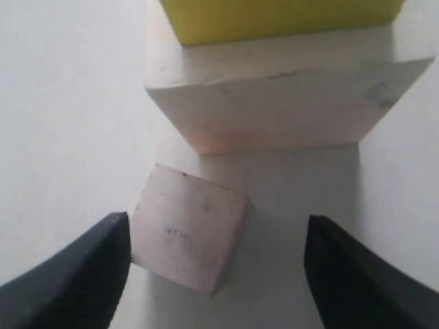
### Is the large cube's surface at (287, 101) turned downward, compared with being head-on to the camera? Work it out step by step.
Normal (right, down, forward): (0.04, 0.97, -0.23)
Result: Yep.

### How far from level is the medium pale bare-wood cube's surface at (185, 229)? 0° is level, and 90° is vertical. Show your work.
Normal (right, down, forward): (-0.13, -0.22, -0.97)
Up: (-0.14, -0.22, -0.97)
Result: 0 deg.

